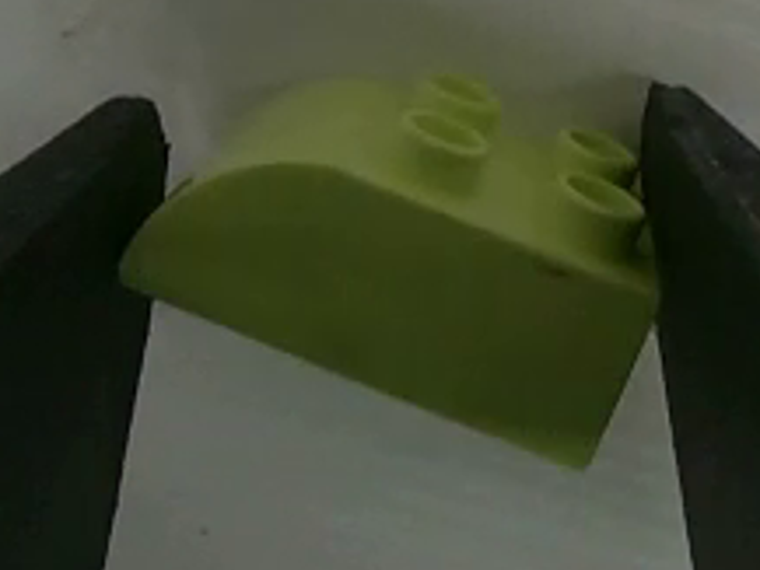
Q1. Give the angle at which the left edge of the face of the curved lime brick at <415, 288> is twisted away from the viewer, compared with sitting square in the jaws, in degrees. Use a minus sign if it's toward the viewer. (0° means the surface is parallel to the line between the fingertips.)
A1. 6

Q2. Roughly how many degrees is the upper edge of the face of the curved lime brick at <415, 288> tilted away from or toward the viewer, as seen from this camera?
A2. 29 deg toward the viewer.

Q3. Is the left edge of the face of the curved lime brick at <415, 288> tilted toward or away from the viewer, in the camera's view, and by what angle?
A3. 9 deg away from the viewer.

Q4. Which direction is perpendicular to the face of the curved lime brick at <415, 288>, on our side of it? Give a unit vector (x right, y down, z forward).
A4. x=-0.16, y=0.48, z=-0.86

